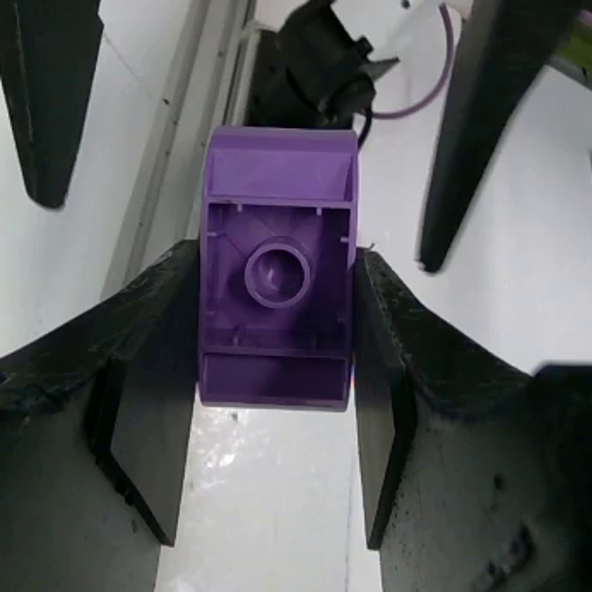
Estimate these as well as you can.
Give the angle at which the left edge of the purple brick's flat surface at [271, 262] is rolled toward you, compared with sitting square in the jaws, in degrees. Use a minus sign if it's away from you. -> 1
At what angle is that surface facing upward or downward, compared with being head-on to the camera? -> Down by 7°.
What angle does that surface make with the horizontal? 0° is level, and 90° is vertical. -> 42°.
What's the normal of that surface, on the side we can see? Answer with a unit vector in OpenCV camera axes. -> x=0.01, y=0.17, z=-0.98
